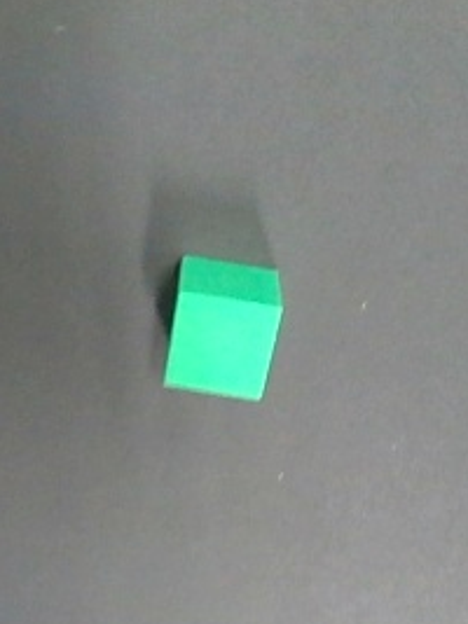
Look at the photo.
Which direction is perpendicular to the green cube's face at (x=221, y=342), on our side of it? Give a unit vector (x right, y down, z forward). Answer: [-0.04, 0.31, -0.95]
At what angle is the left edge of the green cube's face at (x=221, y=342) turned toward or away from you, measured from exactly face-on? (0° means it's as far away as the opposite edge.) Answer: away from me by 3 degrees
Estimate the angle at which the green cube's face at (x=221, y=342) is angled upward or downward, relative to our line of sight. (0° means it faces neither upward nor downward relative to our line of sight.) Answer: downward by 20 degrees
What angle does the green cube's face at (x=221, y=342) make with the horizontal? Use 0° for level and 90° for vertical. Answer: 6 degrees
